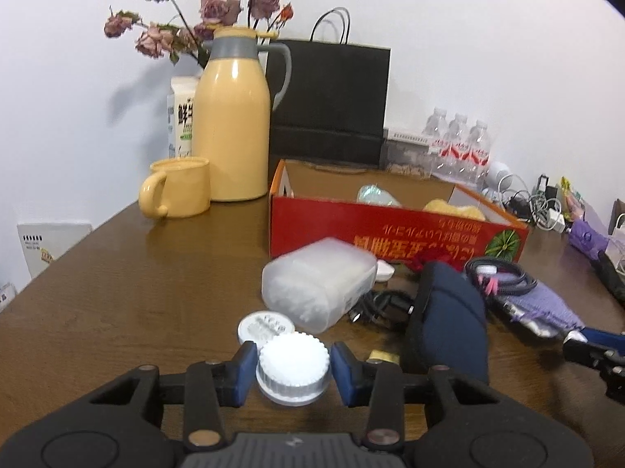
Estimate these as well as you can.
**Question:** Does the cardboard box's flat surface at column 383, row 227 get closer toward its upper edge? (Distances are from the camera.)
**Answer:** yep

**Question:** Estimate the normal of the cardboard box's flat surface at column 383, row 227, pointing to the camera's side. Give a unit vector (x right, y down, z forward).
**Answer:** x=0.05, y=0.43, z=-0.90

